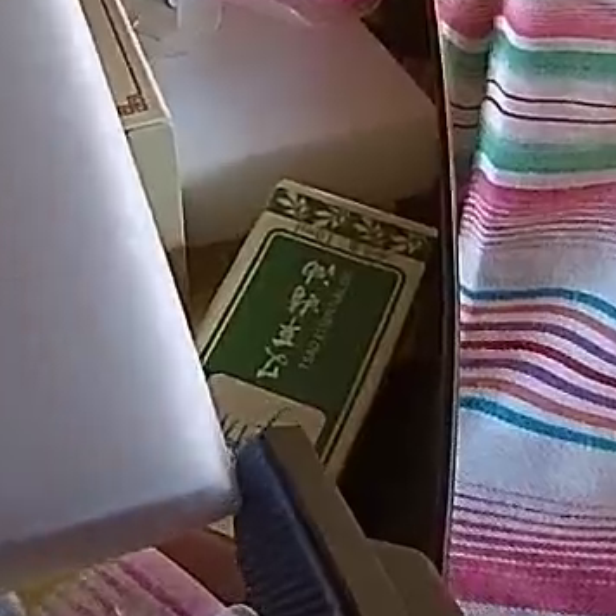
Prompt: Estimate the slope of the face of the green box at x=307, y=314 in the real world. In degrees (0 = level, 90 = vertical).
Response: 6°.

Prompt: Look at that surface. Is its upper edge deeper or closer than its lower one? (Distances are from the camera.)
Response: Deeper.

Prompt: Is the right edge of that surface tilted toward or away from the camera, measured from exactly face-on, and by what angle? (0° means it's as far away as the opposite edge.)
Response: Away by 1°.

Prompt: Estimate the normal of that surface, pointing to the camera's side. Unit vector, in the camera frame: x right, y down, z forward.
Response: x=0.02, y=-0.58, z=-0.81

